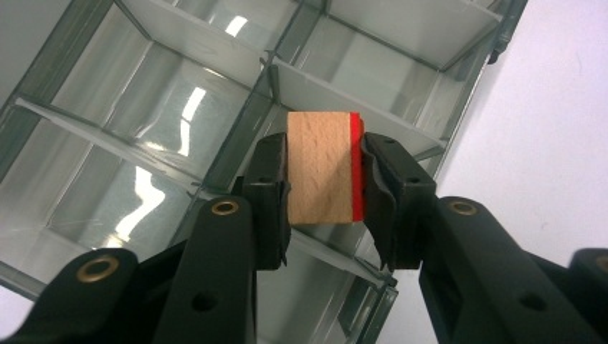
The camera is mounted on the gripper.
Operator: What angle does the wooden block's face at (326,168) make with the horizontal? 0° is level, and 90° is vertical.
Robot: 3 degrees
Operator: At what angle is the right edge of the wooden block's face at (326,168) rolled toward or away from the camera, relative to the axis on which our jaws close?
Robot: away from the camera by 2 degrees
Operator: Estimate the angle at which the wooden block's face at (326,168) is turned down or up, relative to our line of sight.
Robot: up by 4 degrees
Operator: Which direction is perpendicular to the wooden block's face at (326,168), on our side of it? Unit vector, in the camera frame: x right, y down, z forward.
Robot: x=0.04, y=-0.05, z=-1.00
